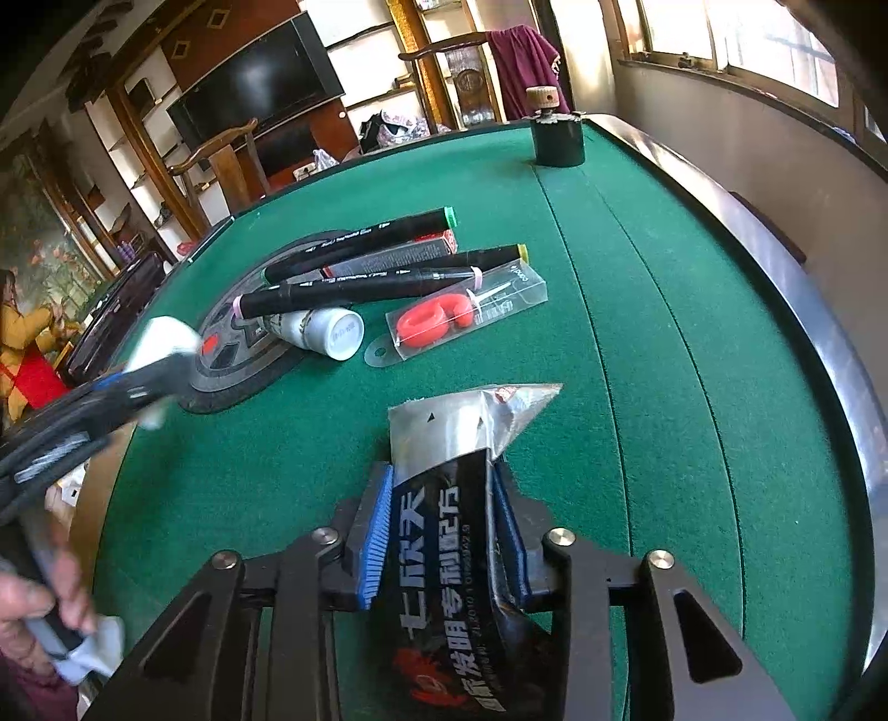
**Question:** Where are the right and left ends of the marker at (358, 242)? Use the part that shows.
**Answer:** (455, 217) and (264, 276)

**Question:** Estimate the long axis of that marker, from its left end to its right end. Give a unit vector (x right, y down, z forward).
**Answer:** x=0.97, y=-0.17, z=-0.17

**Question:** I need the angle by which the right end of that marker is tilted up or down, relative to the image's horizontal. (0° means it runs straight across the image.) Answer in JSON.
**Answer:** {"direction": "up", "degrees": 17}

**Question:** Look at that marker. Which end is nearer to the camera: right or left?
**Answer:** Right

